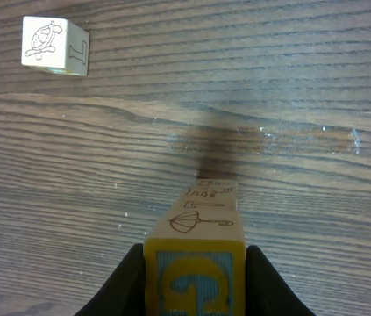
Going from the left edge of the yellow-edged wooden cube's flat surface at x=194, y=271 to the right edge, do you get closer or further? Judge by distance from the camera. Closer
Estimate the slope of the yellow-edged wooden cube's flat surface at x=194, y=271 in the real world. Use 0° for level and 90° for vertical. 7°
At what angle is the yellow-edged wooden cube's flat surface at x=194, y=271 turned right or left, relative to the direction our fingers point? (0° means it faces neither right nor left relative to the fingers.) 6° left
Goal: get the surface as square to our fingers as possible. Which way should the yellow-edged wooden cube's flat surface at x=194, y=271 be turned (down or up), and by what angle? Turn it 27° down
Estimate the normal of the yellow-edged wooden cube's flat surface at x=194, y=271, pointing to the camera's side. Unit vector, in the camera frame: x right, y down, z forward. [-0.17, -0.04, -0.99]
